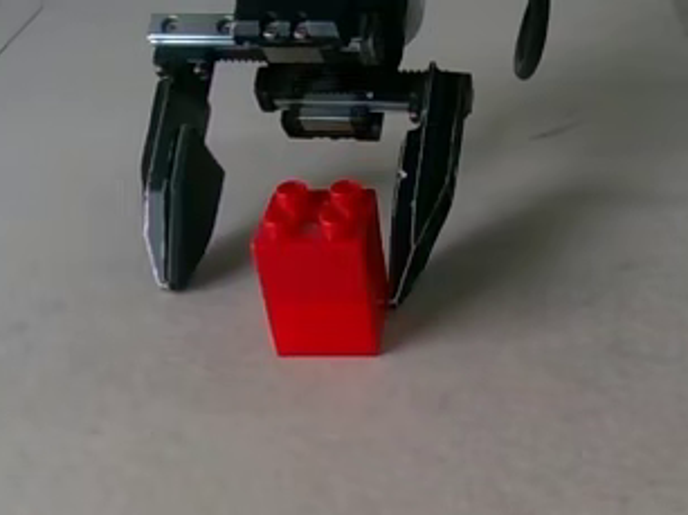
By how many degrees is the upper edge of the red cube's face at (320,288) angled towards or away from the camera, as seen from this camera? 32° towards
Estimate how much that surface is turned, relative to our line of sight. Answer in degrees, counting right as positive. -9
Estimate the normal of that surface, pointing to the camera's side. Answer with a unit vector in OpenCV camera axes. x=-0.12, y=0.50, z=-0.86
